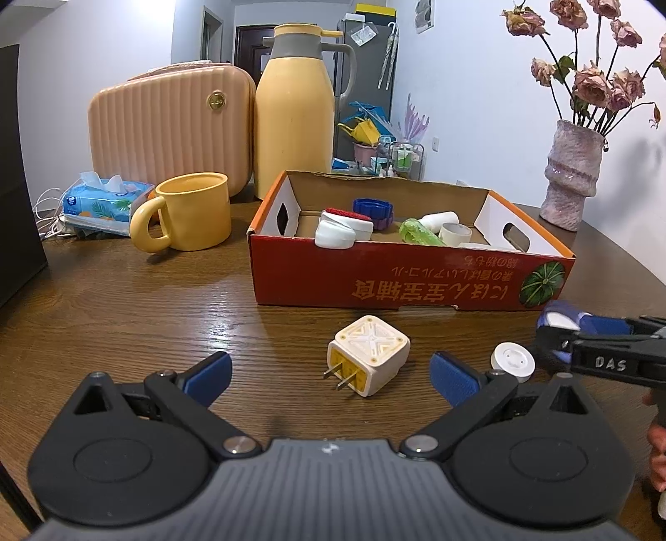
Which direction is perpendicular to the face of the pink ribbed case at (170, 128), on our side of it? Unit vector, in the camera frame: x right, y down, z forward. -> x=0.13, y=0.52, z=-0.85
